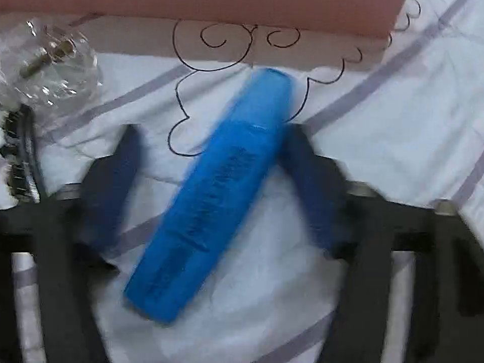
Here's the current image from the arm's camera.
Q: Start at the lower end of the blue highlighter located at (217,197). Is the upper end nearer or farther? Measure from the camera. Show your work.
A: Ends: upper (285,74); lower (141,312)
Axis, lower to upper (right, down, forward): [0.47, -0.86, 0.21]
Result: Farther.
